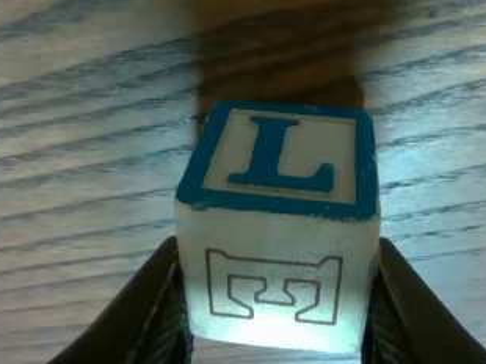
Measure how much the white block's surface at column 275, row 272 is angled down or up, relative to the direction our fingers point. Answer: 0°
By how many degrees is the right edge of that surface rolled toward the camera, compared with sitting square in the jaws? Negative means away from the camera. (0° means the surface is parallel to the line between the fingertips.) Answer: 8
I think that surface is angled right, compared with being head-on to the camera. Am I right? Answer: No
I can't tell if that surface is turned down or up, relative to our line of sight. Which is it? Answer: Down
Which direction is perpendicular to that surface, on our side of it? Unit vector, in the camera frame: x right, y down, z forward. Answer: x=-0.19, y=0.58, z=-0.79
